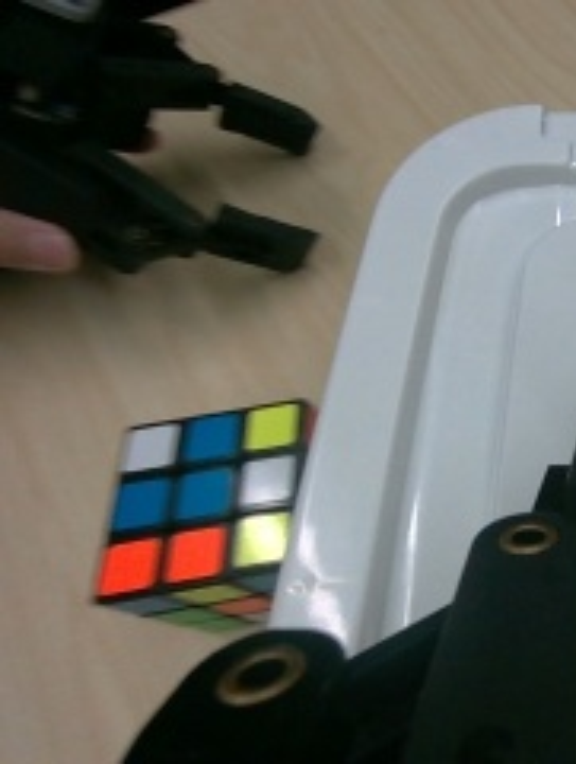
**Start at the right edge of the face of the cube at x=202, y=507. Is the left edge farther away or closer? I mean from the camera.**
Farther away.

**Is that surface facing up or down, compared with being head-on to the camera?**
Up.

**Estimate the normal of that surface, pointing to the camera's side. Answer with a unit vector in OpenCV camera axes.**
[-0.43, -0.47, -0.77]

